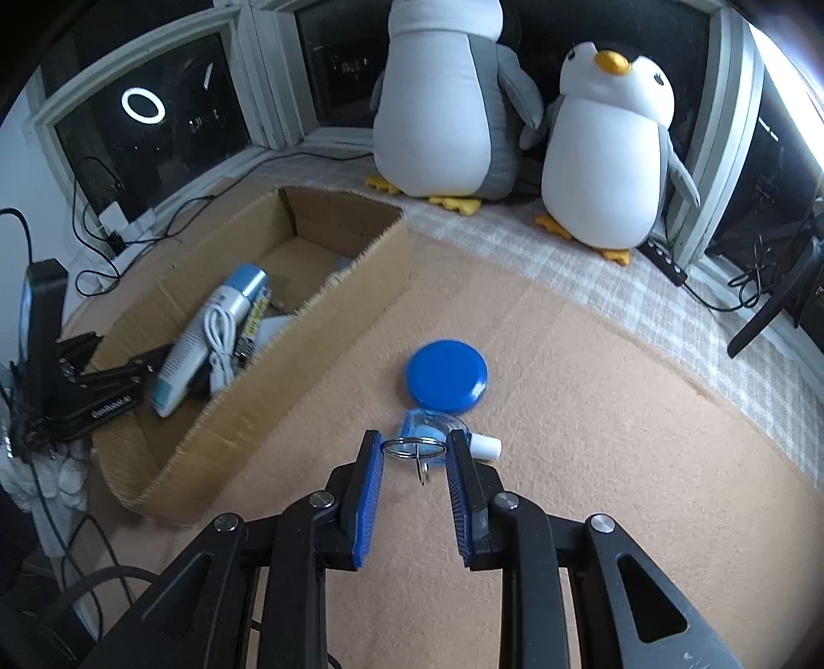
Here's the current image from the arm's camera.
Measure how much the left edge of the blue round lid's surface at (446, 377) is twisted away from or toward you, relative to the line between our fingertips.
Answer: 4° away
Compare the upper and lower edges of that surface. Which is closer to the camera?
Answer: lower
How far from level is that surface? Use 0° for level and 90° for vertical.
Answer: 2°
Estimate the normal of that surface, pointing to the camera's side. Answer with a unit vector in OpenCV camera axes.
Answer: (-0.08, -0.57, -0.82)
